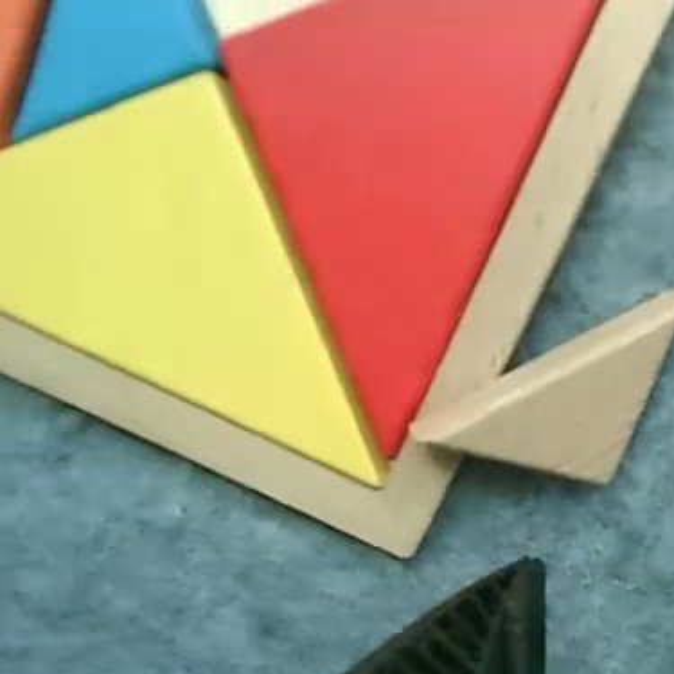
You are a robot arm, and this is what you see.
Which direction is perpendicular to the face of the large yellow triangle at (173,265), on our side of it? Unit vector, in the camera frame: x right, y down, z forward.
x=-0.31, y=0.08, z=-0.95
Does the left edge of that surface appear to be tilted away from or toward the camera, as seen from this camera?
Away.
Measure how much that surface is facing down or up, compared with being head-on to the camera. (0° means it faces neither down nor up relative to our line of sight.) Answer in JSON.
{"direction": "down", "degrees": 1}
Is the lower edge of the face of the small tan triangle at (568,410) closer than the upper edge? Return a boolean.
False
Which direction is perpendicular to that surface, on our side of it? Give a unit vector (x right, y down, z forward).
x=0.00, y=0.18, z=-0.98
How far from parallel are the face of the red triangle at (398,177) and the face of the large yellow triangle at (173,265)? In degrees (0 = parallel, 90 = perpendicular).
1°.
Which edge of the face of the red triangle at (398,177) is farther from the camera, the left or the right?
Left.
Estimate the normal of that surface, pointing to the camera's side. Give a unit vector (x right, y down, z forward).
x=-0.33, y=0.08, z=-0.94
